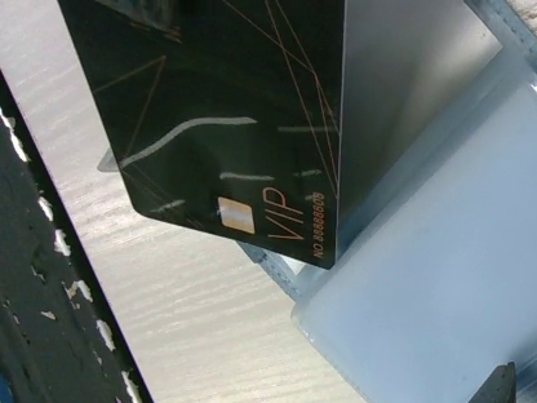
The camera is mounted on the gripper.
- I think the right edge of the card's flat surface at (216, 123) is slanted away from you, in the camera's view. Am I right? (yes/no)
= No.
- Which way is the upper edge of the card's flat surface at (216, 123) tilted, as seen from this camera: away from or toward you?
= Toward.
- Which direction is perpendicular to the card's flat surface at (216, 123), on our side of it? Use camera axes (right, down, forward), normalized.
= (-0.35, 0.63, -0.69)
